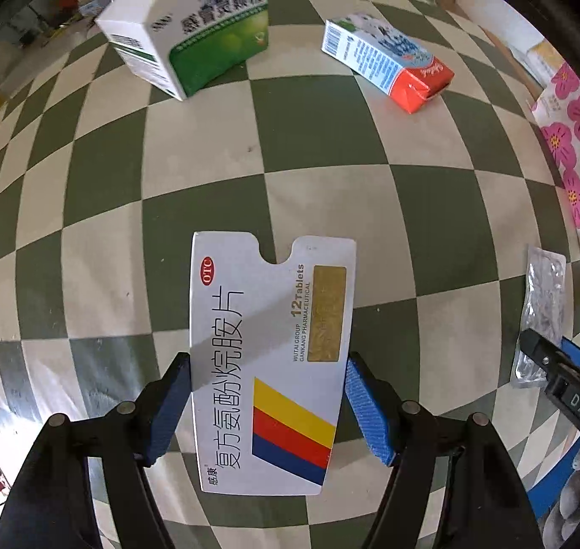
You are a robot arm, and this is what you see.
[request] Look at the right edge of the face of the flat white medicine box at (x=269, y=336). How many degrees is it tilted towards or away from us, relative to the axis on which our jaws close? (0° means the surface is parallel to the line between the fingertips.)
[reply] 1° away from us
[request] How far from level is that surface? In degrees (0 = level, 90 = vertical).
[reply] 5°
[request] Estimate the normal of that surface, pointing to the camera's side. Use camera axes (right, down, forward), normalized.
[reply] [0.11, -0.04, -0.99]
